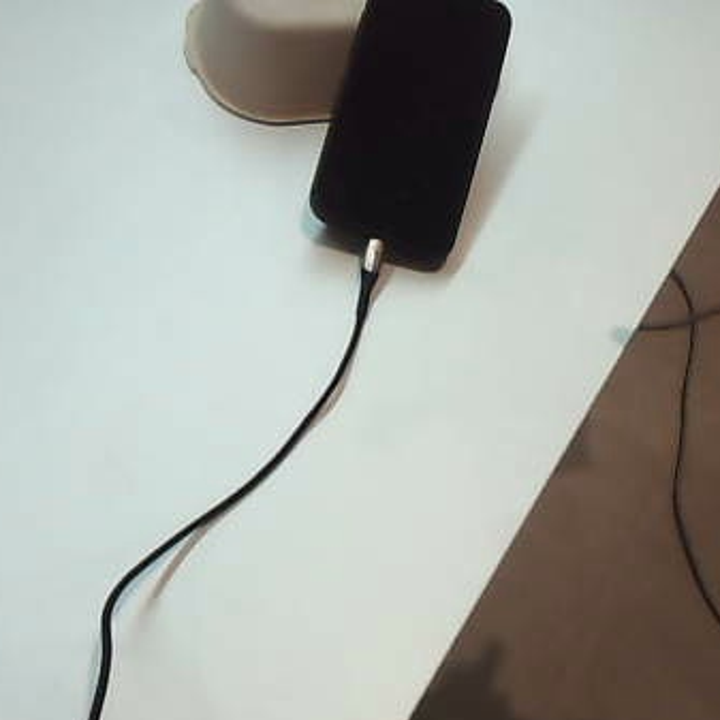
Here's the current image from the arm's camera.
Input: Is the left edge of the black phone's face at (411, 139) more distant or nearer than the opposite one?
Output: nearer
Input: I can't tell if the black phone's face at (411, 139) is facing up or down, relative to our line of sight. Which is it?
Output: up
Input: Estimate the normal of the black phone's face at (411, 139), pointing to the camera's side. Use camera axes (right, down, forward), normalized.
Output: (0.24, -0.24, -0.94)
